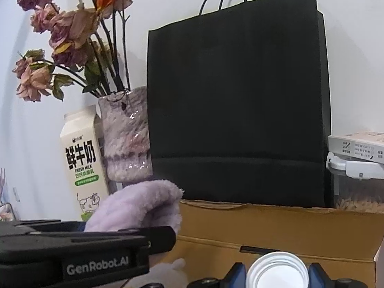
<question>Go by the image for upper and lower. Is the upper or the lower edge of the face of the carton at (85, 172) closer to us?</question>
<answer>Upper</answer>
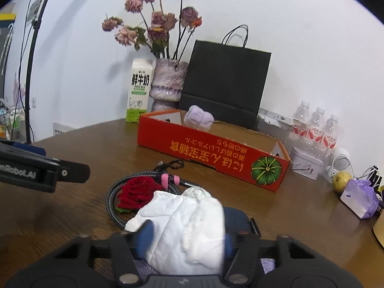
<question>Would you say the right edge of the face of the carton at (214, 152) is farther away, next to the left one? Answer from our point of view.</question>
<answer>No</answer>
